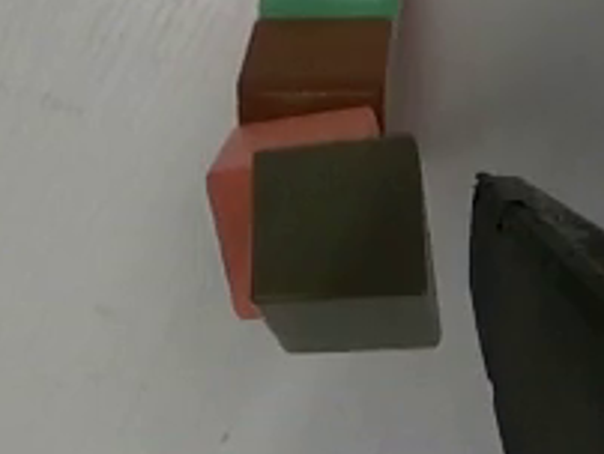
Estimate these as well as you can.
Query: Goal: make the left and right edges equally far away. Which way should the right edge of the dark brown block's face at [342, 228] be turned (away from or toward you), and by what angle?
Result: Turn it 7° away from me
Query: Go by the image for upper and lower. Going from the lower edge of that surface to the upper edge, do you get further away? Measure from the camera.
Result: Yes
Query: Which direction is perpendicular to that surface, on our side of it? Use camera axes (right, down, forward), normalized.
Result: x=-0.15, y=-0.22, z=-0.96
